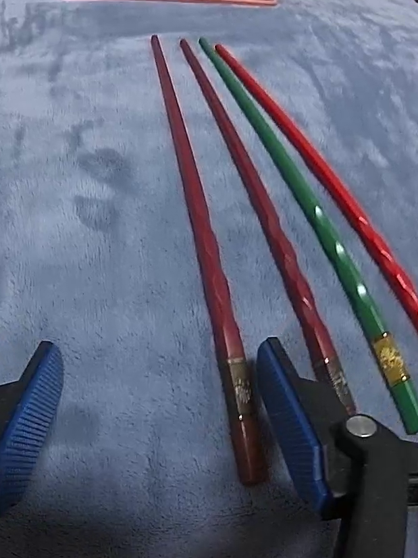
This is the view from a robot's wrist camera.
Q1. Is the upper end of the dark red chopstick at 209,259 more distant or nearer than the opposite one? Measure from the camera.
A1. More distant.

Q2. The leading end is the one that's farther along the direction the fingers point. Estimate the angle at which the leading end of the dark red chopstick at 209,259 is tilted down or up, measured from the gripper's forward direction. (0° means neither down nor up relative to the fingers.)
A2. 40 degrees up.

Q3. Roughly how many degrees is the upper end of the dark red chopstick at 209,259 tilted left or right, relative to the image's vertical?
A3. 13 degrees left.

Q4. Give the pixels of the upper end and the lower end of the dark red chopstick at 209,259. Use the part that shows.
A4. 153,35 and 255,484

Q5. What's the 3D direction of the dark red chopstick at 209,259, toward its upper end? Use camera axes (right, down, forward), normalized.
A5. x=-0.19, y=-0.87, z=0.46

